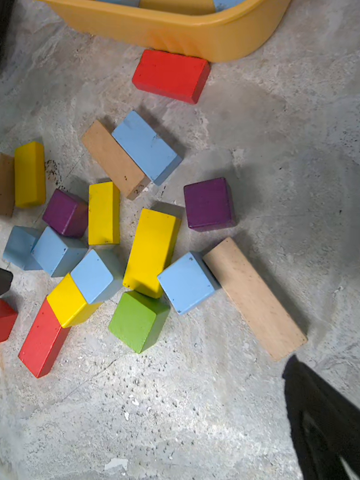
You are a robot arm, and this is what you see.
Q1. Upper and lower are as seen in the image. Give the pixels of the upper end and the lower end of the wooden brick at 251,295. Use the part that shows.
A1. 217,245 and 290,353

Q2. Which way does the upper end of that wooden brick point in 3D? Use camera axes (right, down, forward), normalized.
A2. [-0.54, -0.81, 0.21]

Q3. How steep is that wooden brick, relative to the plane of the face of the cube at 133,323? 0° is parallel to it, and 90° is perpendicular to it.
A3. 1 degree

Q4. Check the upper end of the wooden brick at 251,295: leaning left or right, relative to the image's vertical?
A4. left

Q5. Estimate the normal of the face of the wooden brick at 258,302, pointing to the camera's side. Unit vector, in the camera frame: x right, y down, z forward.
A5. [-0.28, -0.06, -0.96]

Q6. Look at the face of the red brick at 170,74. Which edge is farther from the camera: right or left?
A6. the left edge

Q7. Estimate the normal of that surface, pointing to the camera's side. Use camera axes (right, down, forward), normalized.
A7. [-0.32, -0.01, -0.95]

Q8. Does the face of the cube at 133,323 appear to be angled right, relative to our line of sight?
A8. no

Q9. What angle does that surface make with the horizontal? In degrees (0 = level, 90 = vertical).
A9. 1 degree

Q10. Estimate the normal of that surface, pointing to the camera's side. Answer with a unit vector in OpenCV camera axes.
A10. [-0.27, -0.08, -0.96]

